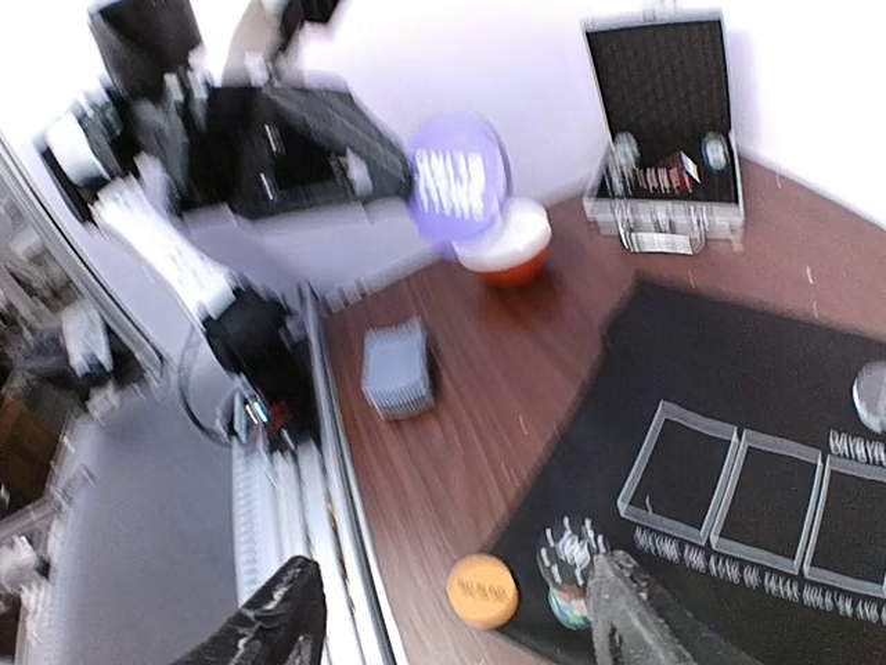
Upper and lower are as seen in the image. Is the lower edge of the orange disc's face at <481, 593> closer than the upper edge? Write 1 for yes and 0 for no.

1

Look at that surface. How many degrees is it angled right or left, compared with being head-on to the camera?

6° left

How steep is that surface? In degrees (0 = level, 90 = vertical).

11°

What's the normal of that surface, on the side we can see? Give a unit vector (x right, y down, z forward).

(-0.17, -0.66, -0.73)

